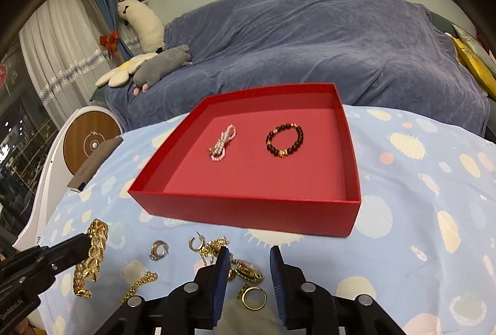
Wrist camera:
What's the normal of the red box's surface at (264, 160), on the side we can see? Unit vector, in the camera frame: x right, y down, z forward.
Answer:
(-0.26, -0.72, -0.65)
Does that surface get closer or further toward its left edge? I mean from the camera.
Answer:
Further.
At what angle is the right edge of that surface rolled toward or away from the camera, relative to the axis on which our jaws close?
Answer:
Toward by 15 degrees.
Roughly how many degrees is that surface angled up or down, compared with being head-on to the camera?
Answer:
Up by 49 degrees.
